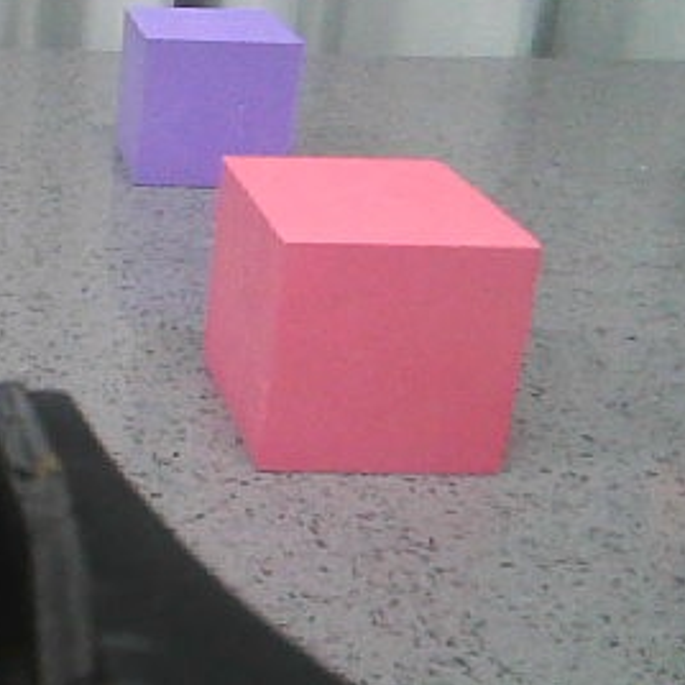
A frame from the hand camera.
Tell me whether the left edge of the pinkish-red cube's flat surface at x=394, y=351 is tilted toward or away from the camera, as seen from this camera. Toward
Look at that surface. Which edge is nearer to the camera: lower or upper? Upper
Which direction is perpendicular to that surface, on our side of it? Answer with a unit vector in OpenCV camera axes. (0.26, 0.47, -0.84)
